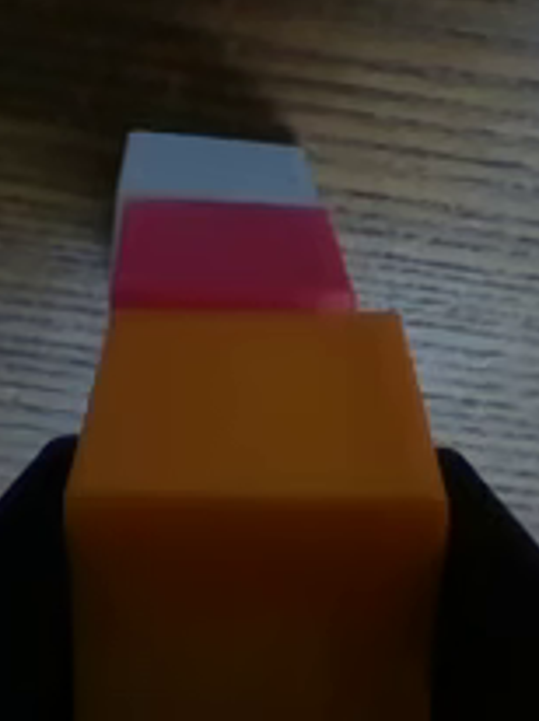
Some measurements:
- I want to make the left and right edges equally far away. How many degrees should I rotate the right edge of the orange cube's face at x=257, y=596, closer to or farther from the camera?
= turn it closer to the camera by 4 deg
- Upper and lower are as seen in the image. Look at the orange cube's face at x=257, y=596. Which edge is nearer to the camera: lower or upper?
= the upper edge
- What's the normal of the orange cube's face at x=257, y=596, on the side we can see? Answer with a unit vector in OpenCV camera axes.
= [0.07, 0.39, -0.92]
